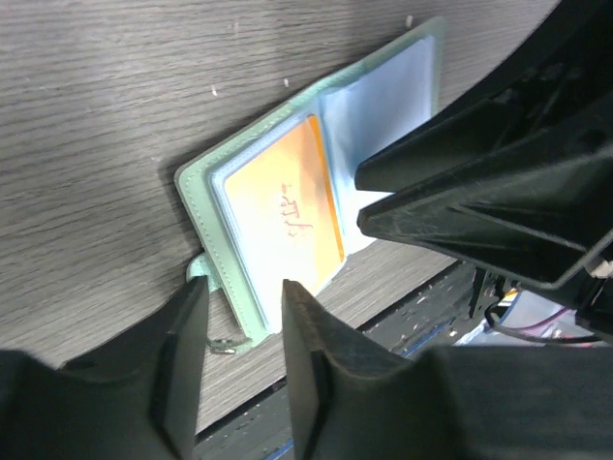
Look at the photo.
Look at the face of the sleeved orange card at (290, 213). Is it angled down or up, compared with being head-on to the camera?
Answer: down
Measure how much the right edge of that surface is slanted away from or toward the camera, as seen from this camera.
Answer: away by 45°
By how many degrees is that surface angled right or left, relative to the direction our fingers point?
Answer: right by 40°
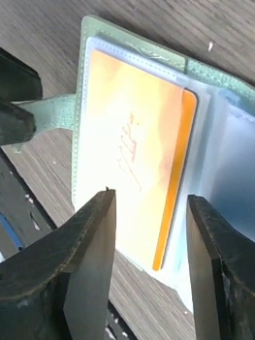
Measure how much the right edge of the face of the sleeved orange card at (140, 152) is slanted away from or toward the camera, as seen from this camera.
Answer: toward by 46°
